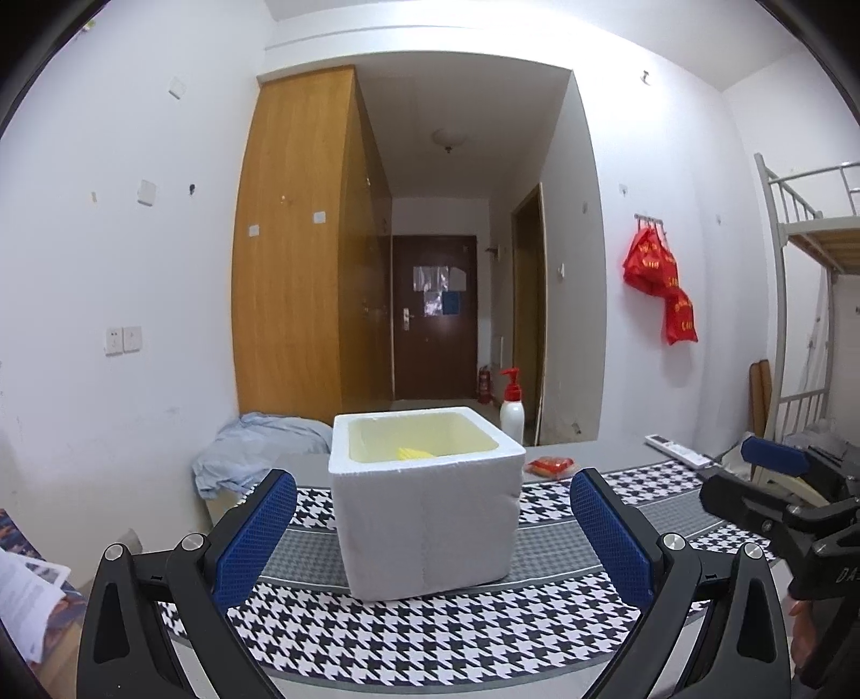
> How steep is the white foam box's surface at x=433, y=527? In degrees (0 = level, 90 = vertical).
90°
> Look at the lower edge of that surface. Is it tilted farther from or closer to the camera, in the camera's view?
farther
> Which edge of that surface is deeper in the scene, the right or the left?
right
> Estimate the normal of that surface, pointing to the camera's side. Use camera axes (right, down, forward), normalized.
(0.24, 0.09, -0.97)
